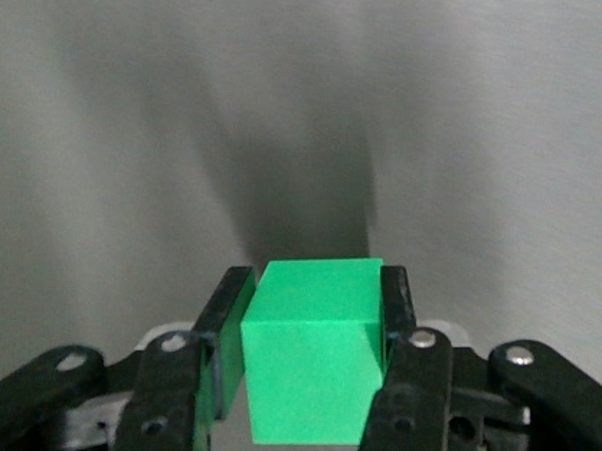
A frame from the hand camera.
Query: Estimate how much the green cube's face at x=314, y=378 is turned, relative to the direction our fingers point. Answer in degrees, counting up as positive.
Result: -3
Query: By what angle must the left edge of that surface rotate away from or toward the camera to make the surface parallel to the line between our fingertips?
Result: Turn it 2° toward the camera.
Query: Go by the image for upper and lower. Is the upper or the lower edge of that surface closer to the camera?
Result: The upper edge.
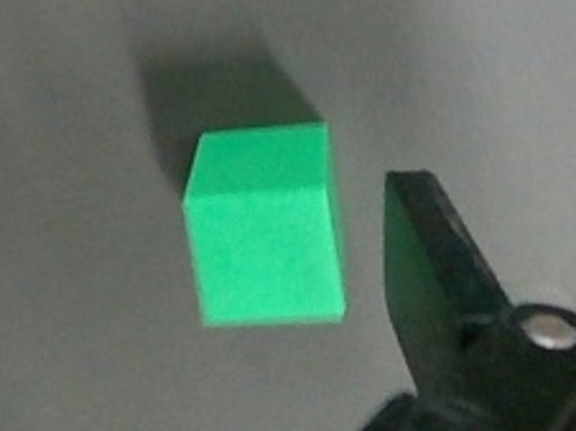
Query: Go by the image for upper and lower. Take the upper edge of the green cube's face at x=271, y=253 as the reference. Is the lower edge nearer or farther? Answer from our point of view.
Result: Farther.
